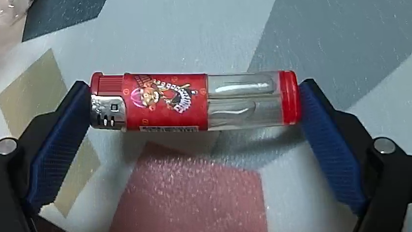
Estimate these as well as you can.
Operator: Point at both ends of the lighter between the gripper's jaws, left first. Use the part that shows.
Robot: (89, 101) and (300, 97)
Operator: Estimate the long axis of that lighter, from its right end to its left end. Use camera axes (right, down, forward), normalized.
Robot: (-1.00, 0.03, 0.00)
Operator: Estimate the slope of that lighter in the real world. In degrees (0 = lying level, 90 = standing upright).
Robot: 7 deg
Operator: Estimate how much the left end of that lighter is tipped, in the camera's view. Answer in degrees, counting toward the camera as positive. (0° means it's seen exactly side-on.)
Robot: -2
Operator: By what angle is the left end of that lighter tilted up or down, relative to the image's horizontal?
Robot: down by 1 deg
